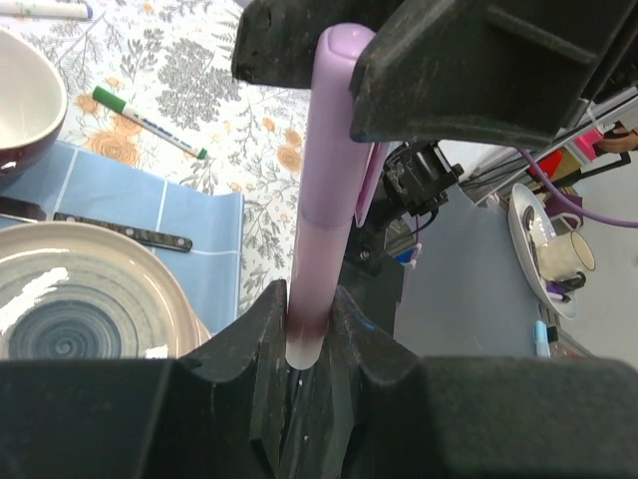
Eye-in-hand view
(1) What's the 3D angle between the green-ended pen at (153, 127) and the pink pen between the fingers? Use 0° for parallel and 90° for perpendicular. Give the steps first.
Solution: Ends: right (205, 159); left (94, 90)
Axis, left to right (right, down, forward): x=0.77, y=0.46, z=0.43
Other ends: upper (346, 23); lower (303, 369)
Other axis, lower to upper: x=0.08, y=-0.68, z=-0.73
Result: 56 degrees
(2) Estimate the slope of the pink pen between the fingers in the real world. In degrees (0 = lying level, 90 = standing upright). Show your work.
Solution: Ends: lower (303, 369); upper (346, 23)
Axis, upper to lower (right, down, forward): x=-0.08, y=0.68, z=0.73
Up: x=0.60, y=-0.44, z=-0.67
Result: 57 degrees
